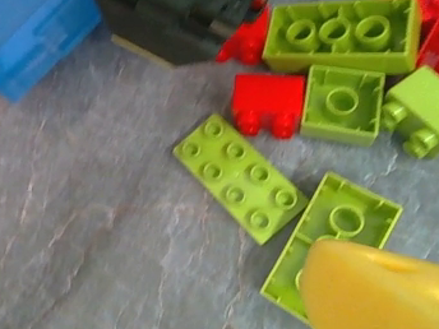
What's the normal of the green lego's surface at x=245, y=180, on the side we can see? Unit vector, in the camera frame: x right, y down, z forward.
[-0.08, -0.22, -0.97]
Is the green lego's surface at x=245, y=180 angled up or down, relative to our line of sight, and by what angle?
11° up
